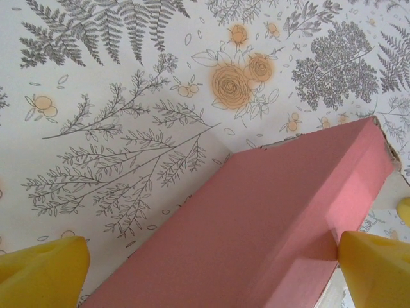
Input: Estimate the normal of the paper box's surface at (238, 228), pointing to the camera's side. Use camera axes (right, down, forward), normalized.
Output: x=-0.61, y=-0.77, z=-0.17
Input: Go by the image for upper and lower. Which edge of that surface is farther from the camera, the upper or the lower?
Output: Upper
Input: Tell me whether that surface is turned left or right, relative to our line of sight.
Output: Left
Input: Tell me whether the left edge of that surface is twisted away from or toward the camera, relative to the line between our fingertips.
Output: Away
